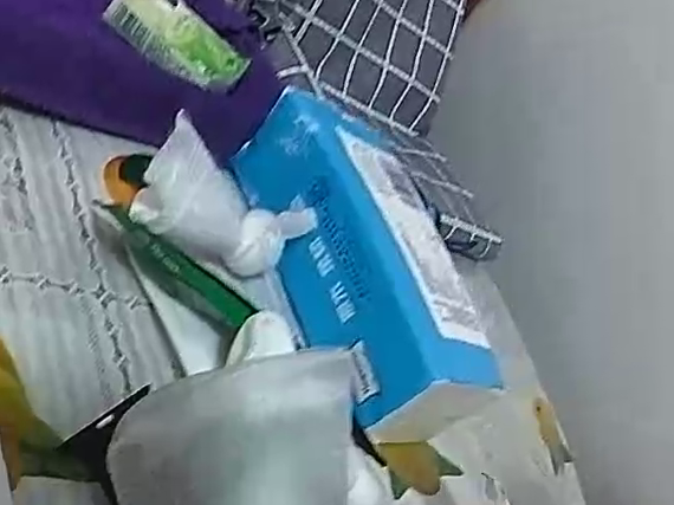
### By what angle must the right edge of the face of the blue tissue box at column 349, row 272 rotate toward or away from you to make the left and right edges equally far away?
turn it 37 degrees away from me

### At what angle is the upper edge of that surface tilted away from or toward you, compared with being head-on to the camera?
8 degrees away

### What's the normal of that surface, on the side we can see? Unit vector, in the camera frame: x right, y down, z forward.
(-0.61, -0.12, -0.78)

